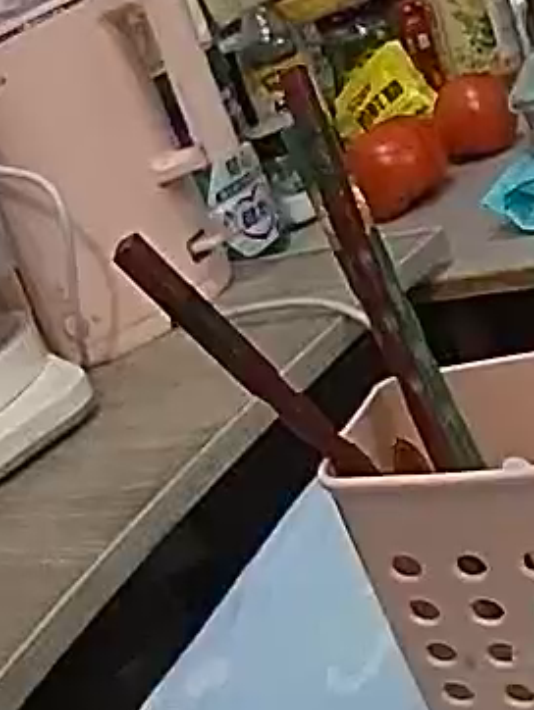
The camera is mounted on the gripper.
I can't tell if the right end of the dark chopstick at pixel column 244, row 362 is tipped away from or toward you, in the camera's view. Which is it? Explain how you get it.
Ends: right column 372, row 481; left column 120, row 241
Axis, left to right (right, down, forward): [0.70, 0.65, 0.29]
Result: away

